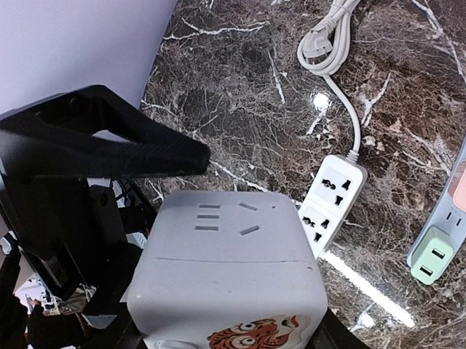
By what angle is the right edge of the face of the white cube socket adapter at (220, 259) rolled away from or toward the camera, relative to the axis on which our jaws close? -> Away by 2 degrees
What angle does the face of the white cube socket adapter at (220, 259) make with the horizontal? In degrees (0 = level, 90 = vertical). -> 73 degrees
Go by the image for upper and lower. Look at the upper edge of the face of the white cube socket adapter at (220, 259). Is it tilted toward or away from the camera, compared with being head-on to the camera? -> Away
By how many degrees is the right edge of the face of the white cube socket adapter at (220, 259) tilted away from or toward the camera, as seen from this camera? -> 0 degrees
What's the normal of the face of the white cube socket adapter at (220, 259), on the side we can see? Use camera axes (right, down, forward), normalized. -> [0.03, -0.88, -0.47]
